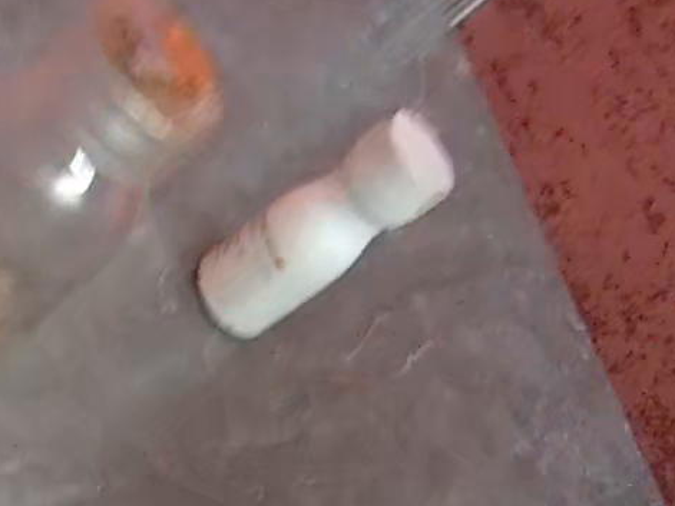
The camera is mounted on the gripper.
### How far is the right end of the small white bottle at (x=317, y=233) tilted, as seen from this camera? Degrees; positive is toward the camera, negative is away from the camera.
19

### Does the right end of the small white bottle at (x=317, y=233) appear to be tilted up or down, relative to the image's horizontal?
up

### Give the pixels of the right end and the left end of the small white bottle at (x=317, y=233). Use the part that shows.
(x=441, y=138) and (x=210, y=315)

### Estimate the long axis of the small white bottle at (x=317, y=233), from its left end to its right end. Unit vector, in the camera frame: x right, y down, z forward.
[0.77, -0.55, -0.32]

